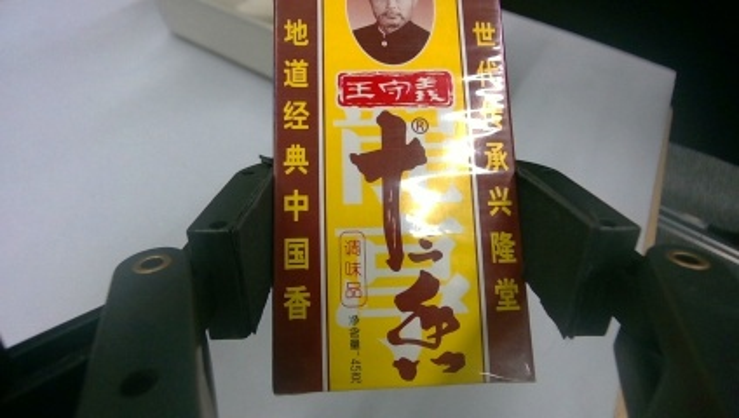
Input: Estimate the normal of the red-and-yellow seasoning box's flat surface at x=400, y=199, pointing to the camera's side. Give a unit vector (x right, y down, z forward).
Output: [0.06, -0.17, -0.98]
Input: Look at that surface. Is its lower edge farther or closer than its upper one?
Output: Closer
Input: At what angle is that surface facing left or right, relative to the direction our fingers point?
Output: Right by 4 degrees
